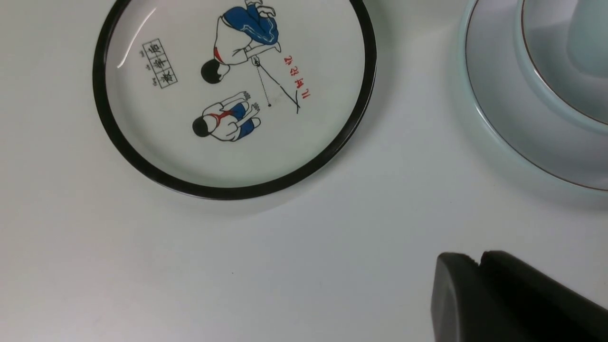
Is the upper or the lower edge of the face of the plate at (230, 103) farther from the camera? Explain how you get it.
Normal (right, down, forward): [-0.04, -0.21, -0.98]
Result: The upper edge.

